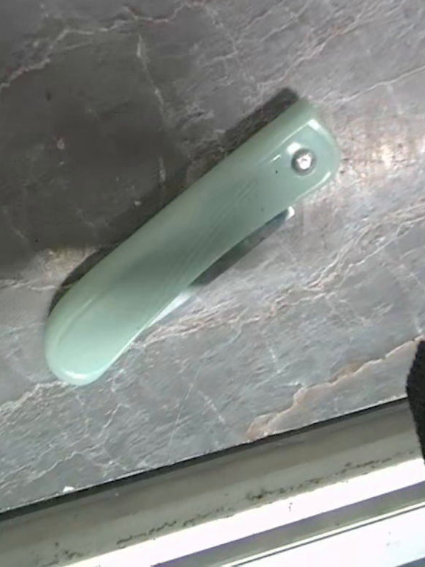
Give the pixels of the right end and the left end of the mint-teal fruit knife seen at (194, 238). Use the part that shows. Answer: (326, 122) and (48, 365)
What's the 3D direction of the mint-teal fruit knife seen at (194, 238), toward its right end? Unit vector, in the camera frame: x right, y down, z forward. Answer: (0.78, -0.60, -0.17)
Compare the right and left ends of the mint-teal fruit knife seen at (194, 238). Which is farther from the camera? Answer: left
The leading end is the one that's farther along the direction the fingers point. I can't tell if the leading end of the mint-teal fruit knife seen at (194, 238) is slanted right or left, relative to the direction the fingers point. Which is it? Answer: right
